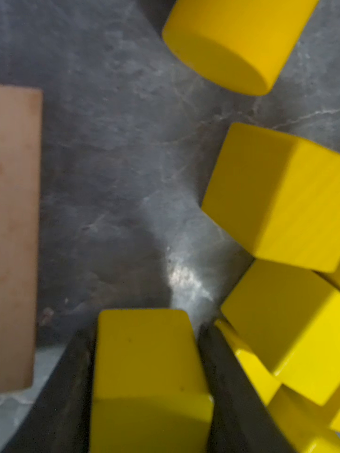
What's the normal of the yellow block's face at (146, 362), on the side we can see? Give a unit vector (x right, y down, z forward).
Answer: x=0.07, y=-0.92, z=-0.40
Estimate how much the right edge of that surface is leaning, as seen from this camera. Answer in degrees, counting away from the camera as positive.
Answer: 4
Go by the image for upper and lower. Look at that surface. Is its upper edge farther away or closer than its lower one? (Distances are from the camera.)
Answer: farther away
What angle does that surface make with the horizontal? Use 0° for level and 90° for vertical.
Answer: 89 deg
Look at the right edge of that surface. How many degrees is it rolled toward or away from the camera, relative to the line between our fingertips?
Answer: away from the camera by 2 deg
